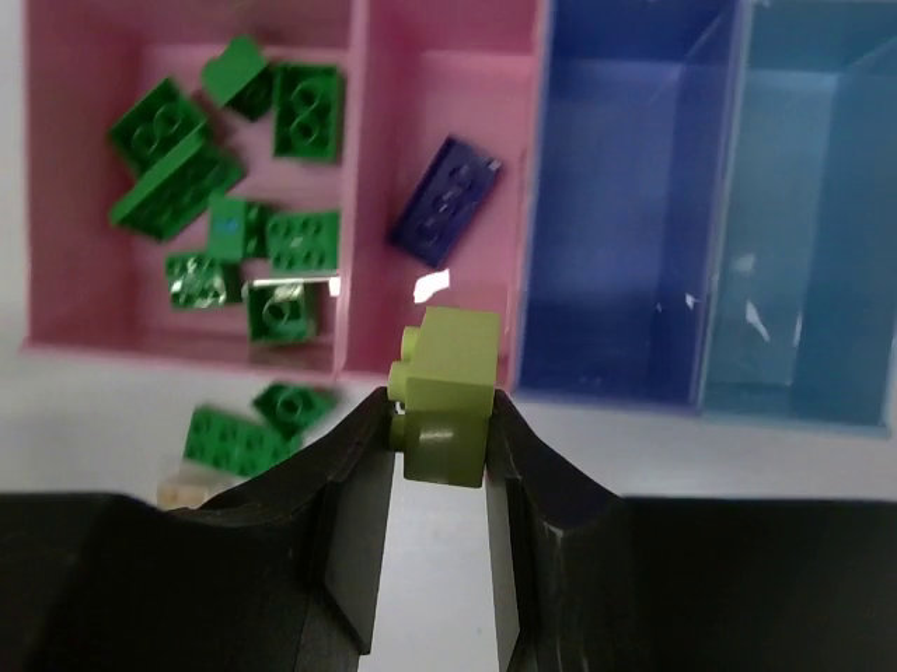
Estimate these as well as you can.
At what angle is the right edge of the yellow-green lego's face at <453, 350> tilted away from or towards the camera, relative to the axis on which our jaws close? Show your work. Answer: Normal (right, down, forward): [0.05, -0.82, -0.57]
Line between the fingertips: [1.00, 0.00, -0.03]
Result: Away by 3°.
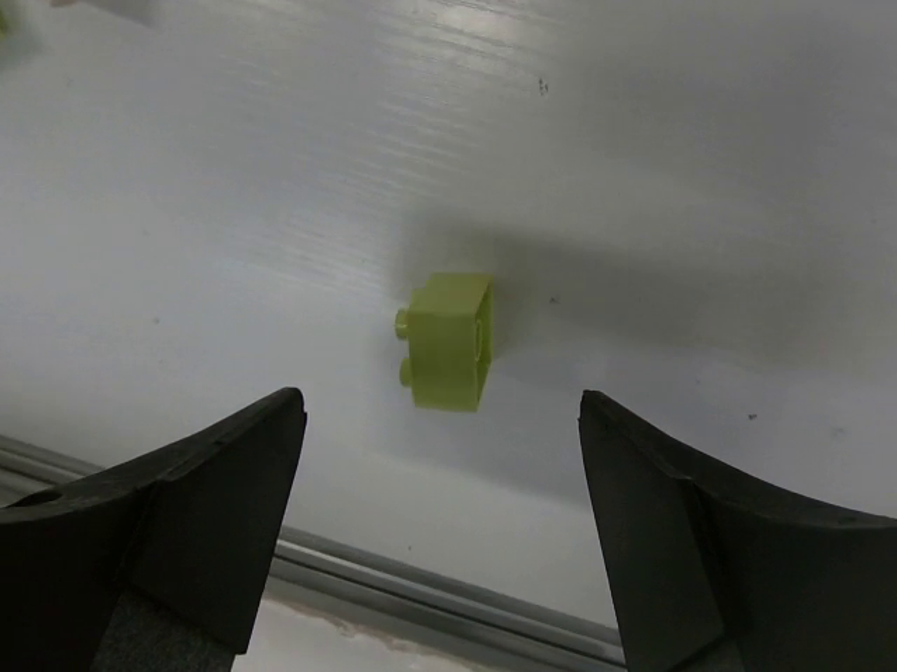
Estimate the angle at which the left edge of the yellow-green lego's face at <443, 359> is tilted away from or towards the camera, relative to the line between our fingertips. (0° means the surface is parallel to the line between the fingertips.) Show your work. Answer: Normal (right, down, forward): [-0.17, 0.37, -0.91]
Line between the fingertips: [1.00, 0.00, -0.03]
Result: Away by 8°.
